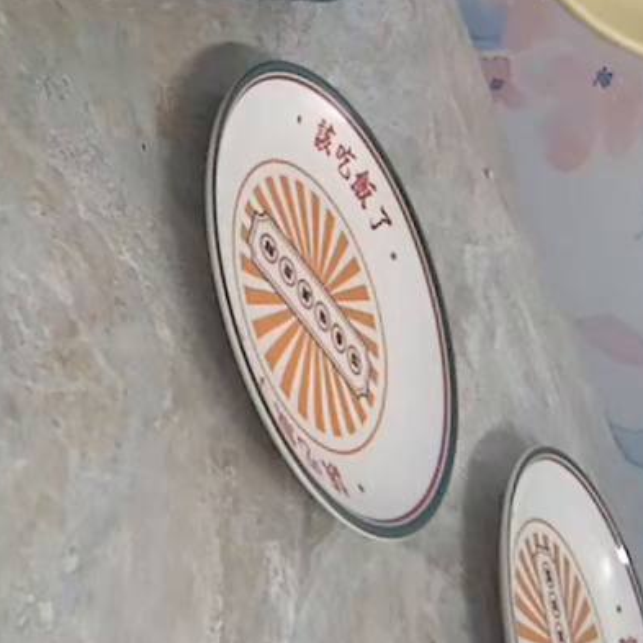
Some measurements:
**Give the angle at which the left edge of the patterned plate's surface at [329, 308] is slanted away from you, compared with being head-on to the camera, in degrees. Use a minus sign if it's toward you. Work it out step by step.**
Normal (right, down, forward): x=0.84, y=-0.25, z=-0.48
Result: -61

